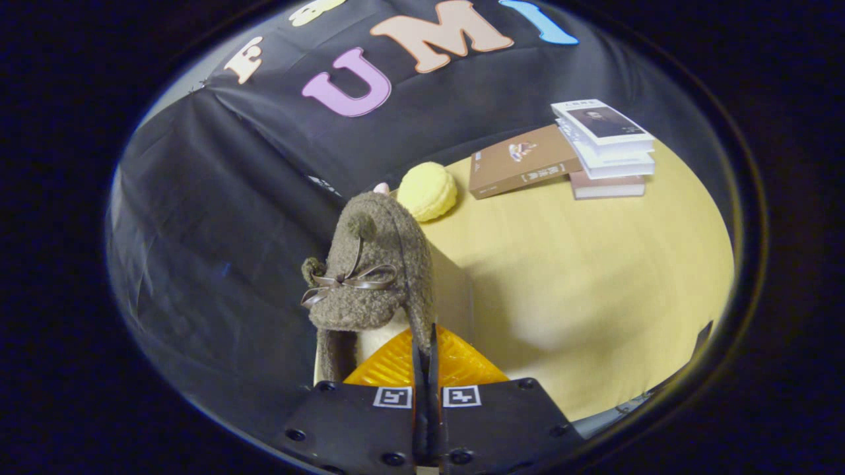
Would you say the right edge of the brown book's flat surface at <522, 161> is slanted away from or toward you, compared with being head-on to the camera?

toward me

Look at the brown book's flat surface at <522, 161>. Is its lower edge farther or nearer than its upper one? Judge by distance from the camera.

nearer

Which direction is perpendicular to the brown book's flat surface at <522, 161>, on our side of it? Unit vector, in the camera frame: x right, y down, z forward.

(-0.67, -0.46, -0.59)

